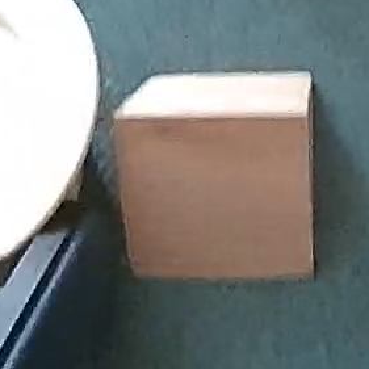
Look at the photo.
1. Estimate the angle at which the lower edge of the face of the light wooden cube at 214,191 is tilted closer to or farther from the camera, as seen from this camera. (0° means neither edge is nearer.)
21 degrees farther
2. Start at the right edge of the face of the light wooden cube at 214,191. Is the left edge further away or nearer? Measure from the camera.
Further away
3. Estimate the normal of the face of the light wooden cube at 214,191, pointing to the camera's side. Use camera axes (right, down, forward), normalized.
[-0.18, 0.35, -0.92]
